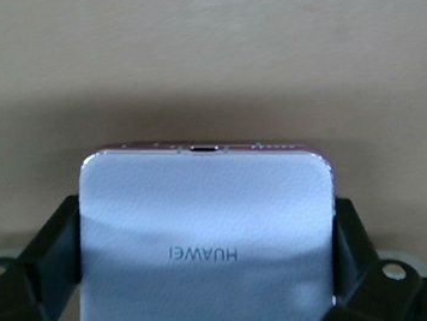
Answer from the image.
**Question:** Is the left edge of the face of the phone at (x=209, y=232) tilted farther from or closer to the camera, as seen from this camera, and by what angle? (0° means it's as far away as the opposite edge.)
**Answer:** farther from the camera by 4°

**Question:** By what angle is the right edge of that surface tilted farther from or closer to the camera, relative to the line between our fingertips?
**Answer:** closer to the camera by 1°

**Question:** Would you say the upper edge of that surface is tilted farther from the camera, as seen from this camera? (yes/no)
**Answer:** no

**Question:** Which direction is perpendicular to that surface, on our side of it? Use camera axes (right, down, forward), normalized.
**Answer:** x=-0.07, y=0.18, z=-0.98

